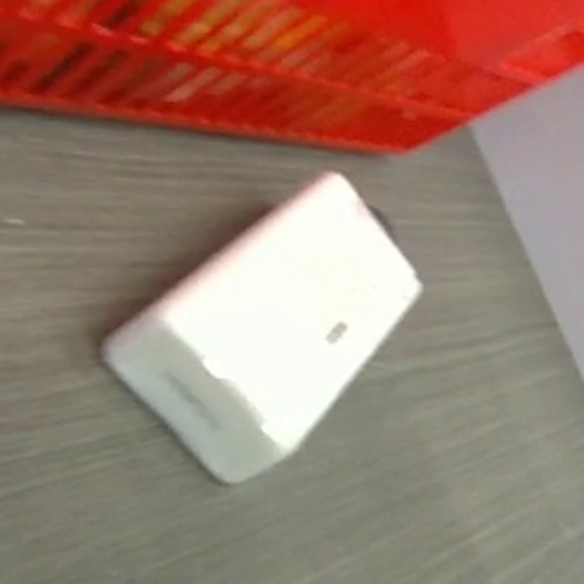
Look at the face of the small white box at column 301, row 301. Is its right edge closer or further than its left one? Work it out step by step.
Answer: Normal (right, down, forward): [0.65, -0.45, -0.61]
Result: further
